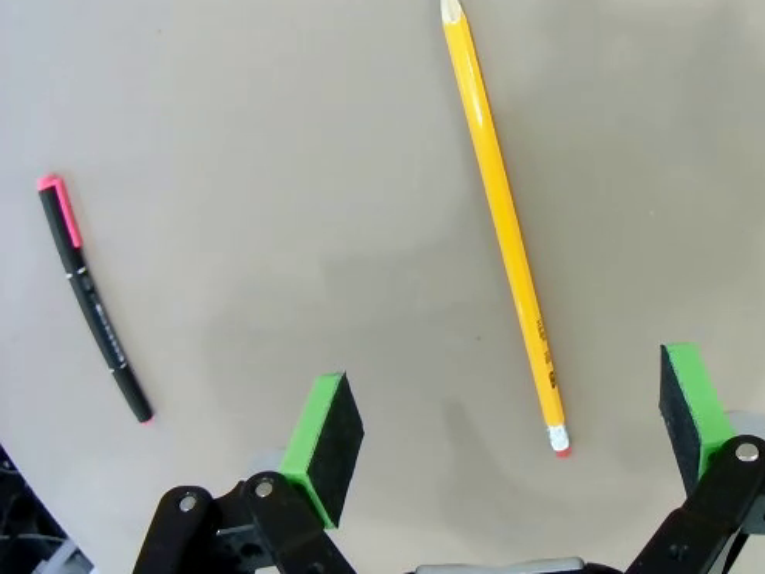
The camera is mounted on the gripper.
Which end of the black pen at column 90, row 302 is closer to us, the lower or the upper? Upper
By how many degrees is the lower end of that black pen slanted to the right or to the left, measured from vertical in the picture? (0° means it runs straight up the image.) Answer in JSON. {"direction": "right", "degrees": 22}
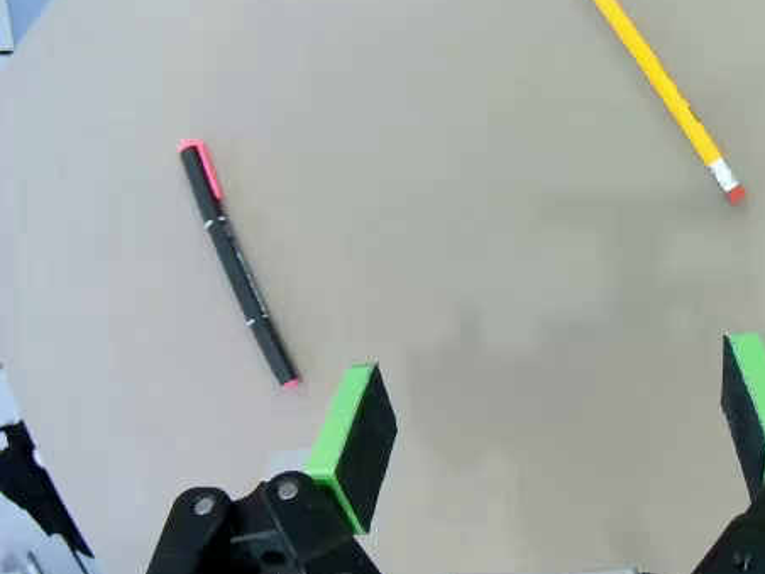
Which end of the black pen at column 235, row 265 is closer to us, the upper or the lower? Lower
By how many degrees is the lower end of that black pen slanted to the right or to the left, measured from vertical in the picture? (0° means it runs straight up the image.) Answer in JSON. {"direction": "right", "degrees": 23}
